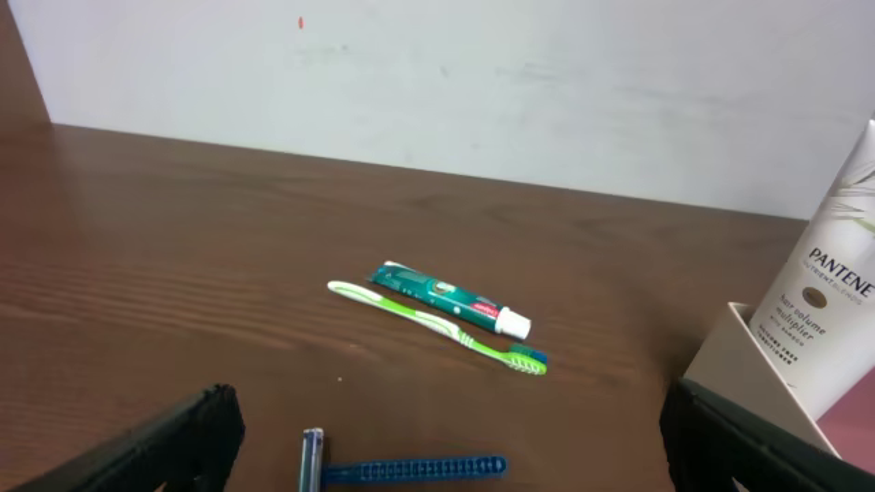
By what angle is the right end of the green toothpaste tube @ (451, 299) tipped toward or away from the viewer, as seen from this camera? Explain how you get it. Ends: right (529, 331); left (375, 267)
Axis, left to right (right, down, forward): [0.85, 0.31, -0.43]
Result: toward by 22°
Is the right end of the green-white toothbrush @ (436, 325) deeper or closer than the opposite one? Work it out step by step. Ends: right (545, 372); left (330, 279)
Axis, left to right (right, down, forward): [0.89, 0.33, -0.32]
Result: closer
